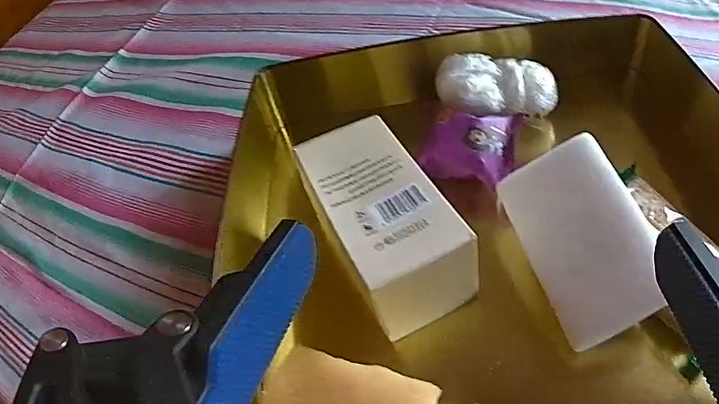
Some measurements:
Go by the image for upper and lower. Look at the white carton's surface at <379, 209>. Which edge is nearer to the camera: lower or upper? lower
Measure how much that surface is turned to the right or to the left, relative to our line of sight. 13° left
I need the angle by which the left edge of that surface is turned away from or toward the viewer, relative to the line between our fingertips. 2° away
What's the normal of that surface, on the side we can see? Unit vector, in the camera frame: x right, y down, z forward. (-0.20, -0.61, -0.76)
